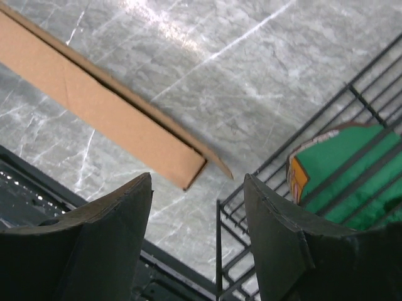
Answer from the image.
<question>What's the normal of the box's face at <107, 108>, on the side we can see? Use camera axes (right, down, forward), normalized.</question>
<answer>(-0.01, 0.13, -0.99)</answer>
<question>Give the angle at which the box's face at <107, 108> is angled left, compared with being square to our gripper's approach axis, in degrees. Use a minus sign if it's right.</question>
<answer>-2</answer>
